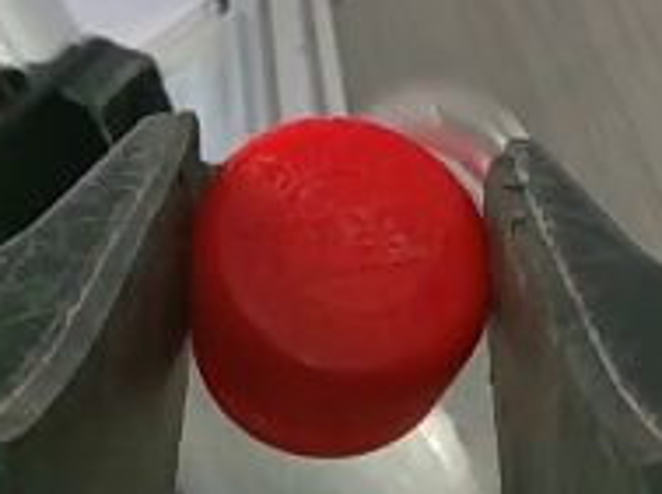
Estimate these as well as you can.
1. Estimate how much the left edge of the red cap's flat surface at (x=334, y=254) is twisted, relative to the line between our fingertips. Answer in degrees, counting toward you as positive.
6
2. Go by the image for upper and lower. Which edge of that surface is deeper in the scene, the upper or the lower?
Upper.
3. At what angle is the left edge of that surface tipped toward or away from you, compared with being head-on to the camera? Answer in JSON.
{"direction": "toward", "degrees": 5}
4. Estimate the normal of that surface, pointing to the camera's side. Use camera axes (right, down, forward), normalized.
x=0.08, y=-0.35, z=-0.93
